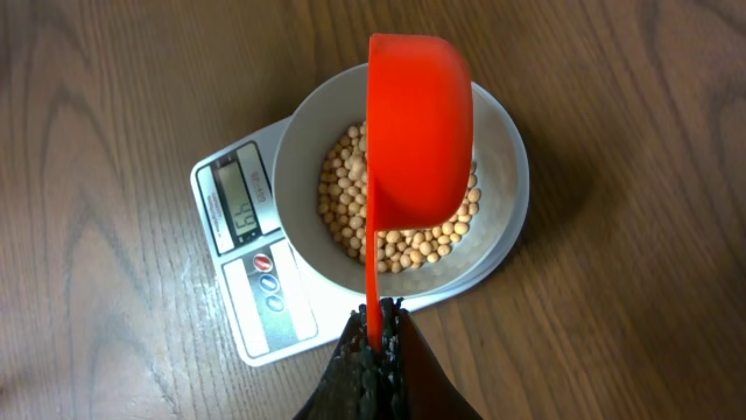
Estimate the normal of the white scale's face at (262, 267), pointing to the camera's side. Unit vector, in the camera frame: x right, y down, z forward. (-0.25, -0.10, -0.96)
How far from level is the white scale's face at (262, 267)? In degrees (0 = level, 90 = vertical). 6°
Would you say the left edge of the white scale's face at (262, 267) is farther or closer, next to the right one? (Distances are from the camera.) farther
